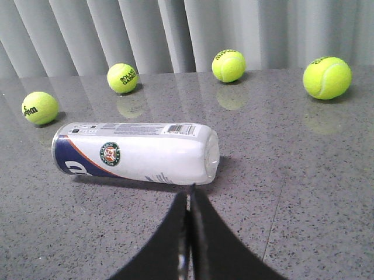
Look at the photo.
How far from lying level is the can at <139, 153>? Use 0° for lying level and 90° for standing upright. 1°
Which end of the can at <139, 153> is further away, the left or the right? left
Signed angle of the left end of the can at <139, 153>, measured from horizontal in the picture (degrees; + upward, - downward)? 3
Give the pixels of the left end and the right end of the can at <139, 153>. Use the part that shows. <51, 148> and <219, 158>
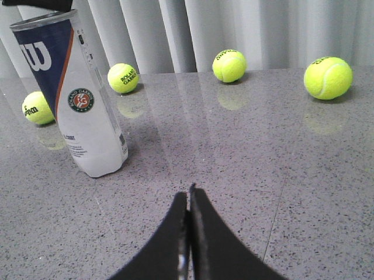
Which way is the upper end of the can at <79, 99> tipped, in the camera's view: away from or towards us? towards
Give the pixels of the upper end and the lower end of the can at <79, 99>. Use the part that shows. <41, 16> and <111, 172>
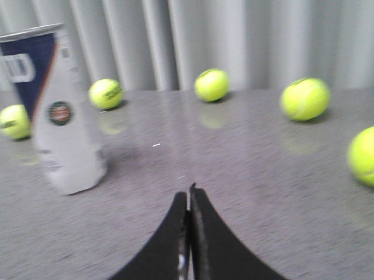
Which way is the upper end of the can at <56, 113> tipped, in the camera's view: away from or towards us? towards
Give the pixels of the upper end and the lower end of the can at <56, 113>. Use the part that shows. <27, 28> and <82, 190>
